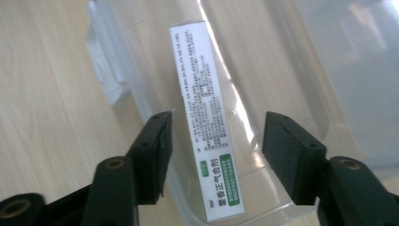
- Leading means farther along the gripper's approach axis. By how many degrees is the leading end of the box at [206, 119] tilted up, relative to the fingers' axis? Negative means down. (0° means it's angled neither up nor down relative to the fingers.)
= 71
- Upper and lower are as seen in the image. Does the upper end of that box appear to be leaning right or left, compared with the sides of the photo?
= Left.
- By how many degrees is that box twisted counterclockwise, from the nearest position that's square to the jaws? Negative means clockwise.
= 13
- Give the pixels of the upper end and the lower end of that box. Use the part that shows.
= [186, 23] and [227, 218]
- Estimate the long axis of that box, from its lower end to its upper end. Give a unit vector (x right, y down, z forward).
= x=-0.21, y=-0.98, z=0.02
